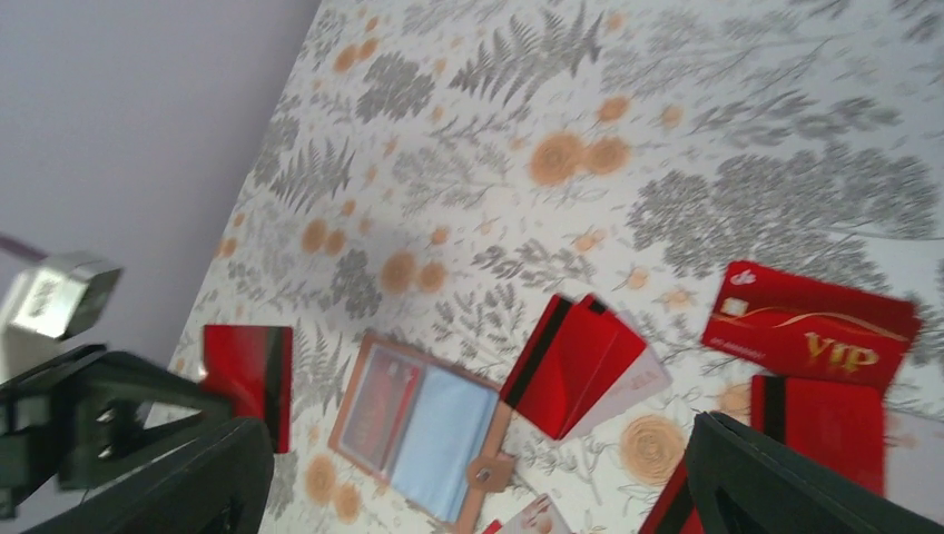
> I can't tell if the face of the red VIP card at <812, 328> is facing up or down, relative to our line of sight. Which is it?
Up.
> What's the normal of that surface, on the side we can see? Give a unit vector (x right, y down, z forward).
[-0.55, -0.29, -0.78]
